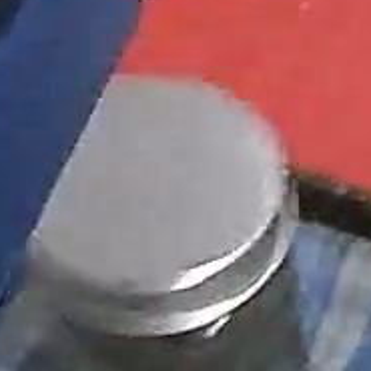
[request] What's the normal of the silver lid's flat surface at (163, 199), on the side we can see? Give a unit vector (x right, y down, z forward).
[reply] (-0.10, -0.62, -0.78)
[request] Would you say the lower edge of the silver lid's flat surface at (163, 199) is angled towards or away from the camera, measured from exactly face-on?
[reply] Towards.
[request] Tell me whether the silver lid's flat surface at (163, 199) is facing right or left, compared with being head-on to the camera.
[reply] Left.
